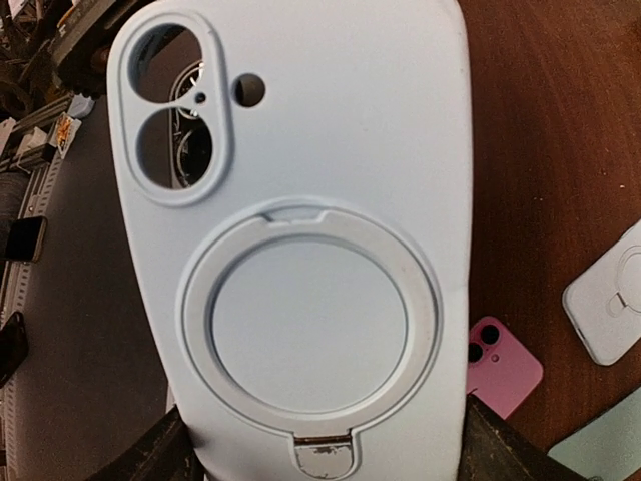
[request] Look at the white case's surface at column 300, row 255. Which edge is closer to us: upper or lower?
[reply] upper
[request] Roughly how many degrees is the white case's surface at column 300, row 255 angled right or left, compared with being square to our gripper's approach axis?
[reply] right by 1°
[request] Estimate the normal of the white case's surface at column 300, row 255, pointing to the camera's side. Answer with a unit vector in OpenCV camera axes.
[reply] (-0.01, 0.18, -0.98)
